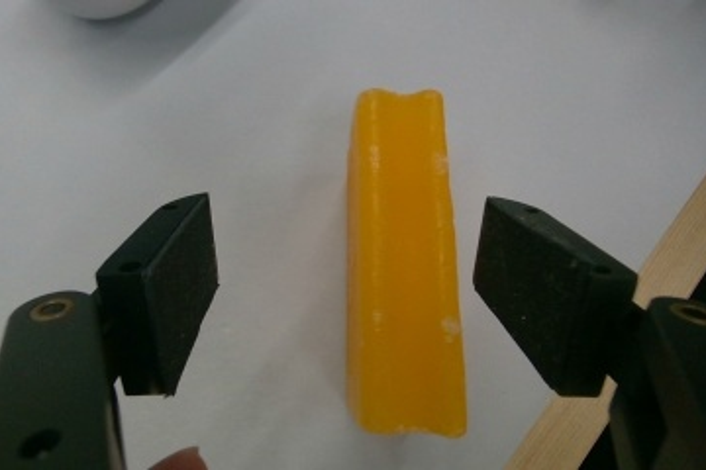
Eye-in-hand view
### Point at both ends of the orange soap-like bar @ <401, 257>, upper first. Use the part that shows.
<396, 88> and <404, 433>

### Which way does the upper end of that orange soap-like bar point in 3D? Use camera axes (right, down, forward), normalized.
[0.01, -0.96, 0.27]

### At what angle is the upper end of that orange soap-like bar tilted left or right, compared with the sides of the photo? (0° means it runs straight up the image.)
left by 1°

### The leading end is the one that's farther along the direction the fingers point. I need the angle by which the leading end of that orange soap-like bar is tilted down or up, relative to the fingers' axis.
up by 57°

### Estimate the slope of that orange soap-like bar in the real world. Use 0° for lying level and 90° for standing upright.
2°

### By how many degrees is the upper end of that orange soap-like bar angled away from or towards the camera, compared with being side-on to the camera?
away from the camera by 15°

